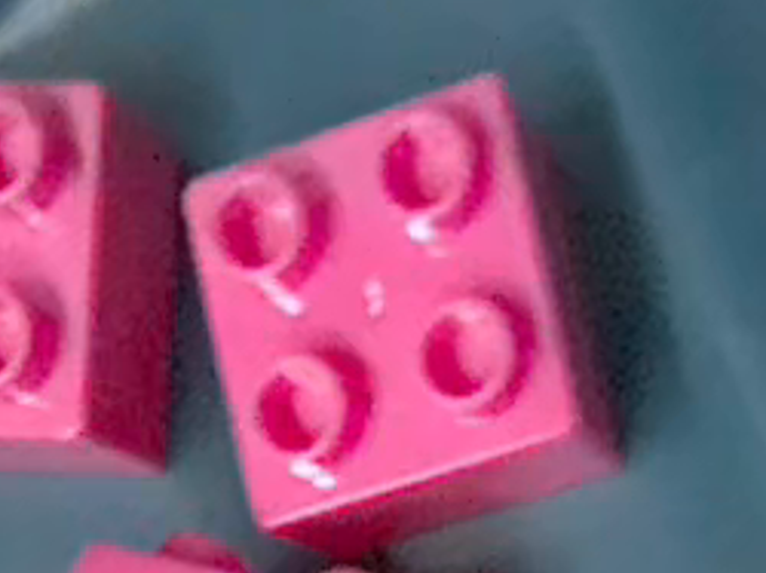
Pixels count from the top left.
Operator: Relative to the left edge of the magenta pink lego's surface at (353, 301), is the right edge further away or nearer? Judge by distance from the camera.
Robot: nearer
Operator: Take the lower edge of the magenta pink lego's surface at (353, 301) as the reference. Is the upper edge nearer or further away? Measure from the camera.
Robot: further away
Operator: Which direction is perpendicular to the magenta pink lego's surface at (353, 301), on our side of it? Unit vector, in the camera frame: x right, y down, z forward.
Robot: x=-0.33, y=-0.22, z=-0.92
